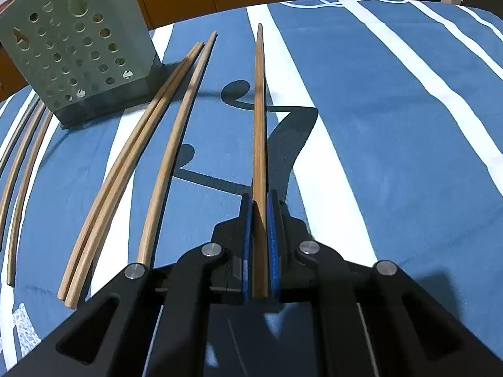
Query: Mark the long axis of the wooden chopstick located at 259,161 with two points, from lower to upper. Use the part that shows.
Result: 260,297 and 259,24
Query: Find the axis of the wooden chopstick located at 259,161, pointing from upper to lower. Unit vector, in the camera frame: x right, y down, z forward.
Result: [-0.02, 0.88, -0.48]
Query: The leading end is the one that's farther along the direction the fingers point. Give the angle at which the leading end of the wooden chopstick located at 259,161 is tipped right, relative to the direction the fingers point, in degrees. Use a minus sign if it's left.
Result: 0
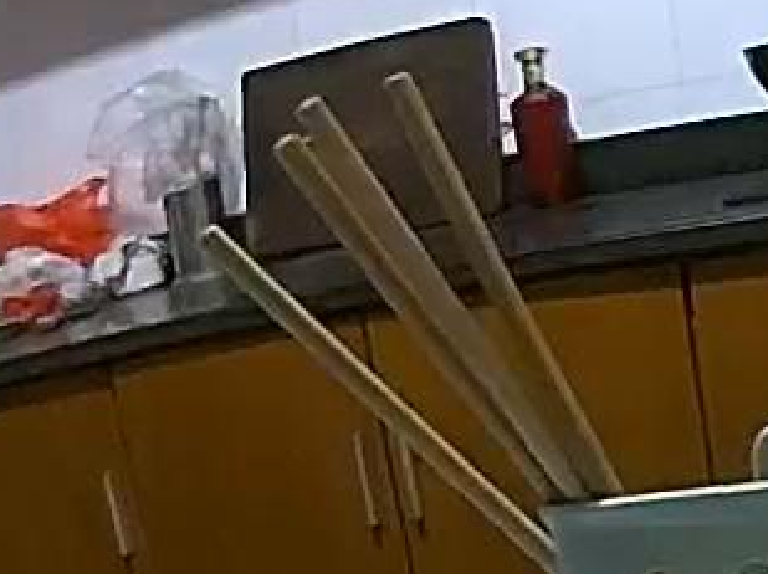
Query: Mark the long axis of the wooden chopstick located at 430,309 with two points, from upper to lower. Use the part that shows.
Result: 294,113 and 571,503
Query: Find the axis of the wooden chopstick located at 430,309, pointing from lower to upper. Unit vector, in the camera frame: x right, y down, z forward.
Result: [-0.59, -0.80, -0.14]
